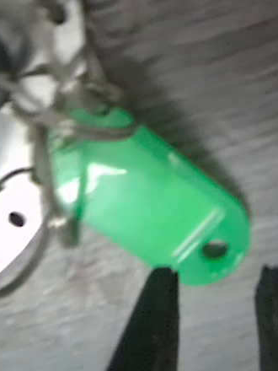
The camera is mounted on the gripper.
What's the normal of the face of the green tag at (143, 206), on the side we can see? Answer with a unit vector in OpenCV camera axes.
[-0.12, 0.54, -0.83]
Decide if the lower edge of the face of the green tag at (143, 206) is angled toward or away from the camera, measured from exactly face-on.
away
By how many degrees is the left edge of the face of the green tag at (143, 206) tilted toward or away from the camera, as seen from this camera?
8° away
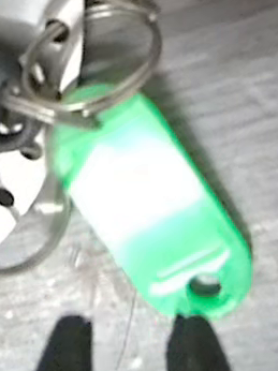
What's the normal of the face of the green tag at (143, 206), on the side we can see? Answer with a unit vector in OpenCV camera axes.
[-0.16, 0.53, -0.83]
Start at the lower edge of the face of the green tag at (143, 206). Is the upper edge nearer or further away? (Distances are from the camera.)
nearer
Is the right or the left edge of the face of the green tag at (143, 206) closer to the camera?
right
